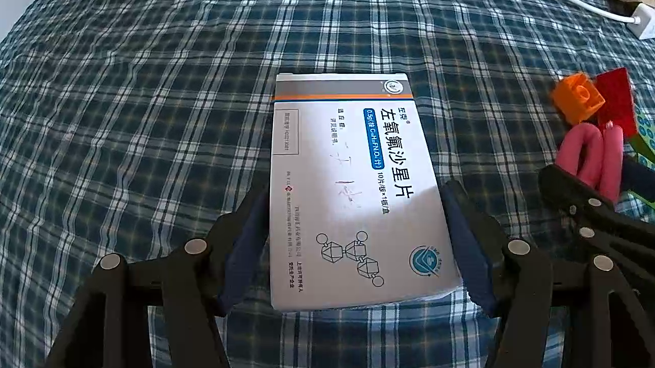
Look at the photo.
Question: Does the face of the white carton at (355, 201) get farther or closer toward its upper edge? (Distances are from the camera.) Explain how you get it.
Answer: Normal (right, down, forward): (0.04, -0.42, -0.91)
Result: farther

